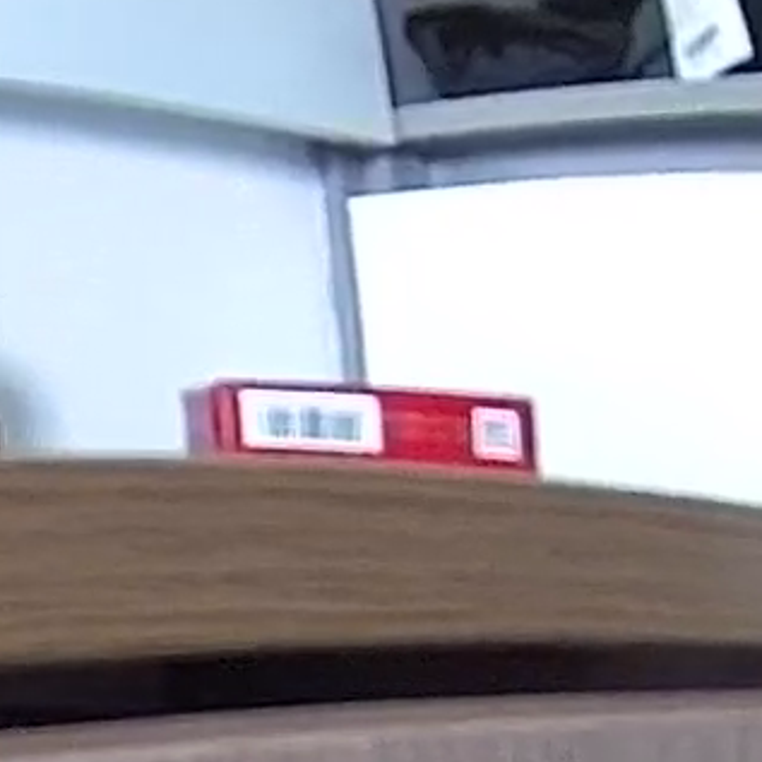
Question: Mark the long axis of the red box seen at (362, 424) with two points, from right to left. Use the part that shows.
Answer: (536, 440) and (186, 414)

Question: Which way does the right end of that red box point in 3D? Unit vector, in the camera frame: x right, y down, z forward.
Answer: x=0.96, y=0.02, z=0.26

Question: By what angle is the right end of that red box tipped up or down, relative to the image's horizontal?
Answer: Down by 4 degrees

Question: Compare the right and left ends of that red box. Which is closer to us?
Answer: Left

